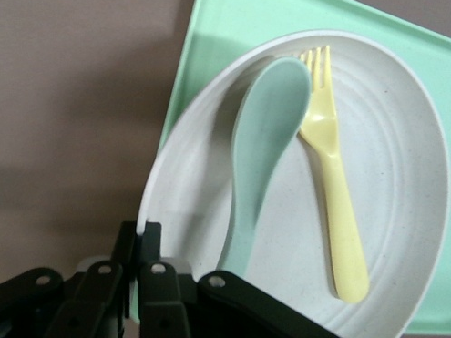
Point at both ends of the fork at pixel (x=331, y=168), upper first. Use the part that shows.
(x=310, y=49) and (x=355, y=302)
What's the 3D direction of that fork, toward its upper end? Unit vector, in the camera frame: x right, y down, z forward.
(-0.22, -0.90, -0.39)
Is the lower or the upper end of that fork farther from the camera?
Lower
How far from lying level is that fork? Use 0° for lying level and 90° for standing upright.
1 degree
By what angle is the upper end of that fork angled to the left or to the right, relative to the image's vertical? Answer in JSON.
{"direction": "left", "degrees": 10}
